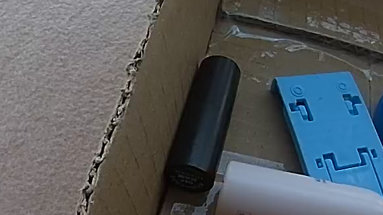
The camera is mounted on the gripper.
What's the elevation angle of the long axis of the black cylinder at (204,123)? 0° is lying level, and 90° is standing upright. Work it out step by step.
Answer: Ends: upper (222,56); lower (186,189)
Axis, lower to upper (right, down, forward): (0.23, -0.77, 0.60)
Up: (0.08, -0.56, -0.83)
Result: 3°
